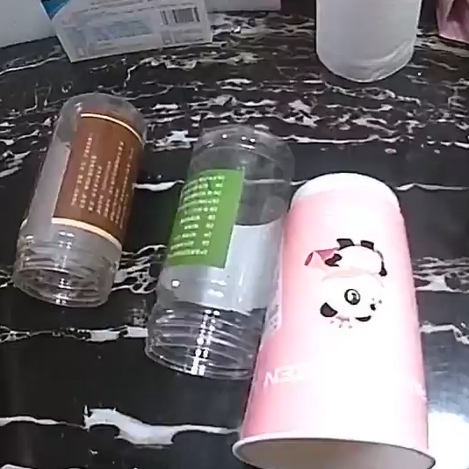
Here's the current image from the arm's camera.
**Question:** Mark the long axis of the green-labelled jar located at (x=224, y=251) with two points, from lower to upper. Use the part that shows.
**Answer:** (x=196, y=375) and (x=252, y=127)

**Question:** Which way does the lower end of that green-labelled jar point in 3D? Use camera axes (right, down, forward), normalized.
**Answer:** x=-0.19, y=0.87, z=-0.45

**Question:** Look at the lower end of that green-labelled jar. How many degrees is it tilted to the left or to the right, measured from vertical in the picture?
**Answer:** 13 degrees left.

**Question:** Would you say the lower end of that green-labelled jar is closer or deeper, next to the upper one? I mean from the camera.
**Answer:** Closer.

